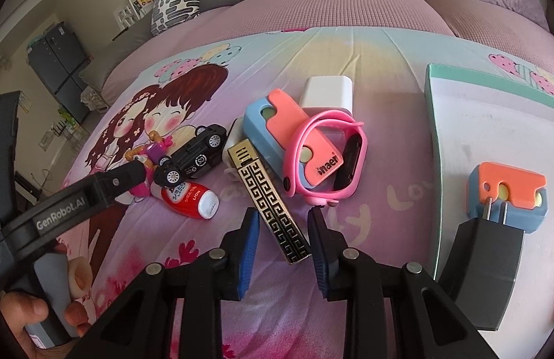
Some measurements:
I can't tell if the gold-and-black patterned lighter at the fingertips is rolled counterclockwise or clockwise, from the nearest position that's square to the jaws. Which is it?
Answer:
CCW.
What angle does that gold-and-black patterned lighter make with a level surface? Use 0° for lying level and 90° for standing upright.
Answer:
21°.
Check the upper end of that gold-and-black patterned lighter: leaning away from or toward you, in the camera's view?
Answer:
Away.
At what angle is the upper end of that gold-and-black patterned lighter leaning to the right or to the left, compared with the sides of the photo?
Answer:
Left by 29°.
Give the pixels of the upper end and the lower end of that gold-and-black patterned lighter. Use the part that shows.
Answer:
column 237, row 143 and column 301, row 260
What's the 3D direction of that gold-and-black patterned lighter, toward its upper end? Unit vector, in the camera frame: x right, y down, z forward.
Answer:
[-0.48, -0.85, 0.21]
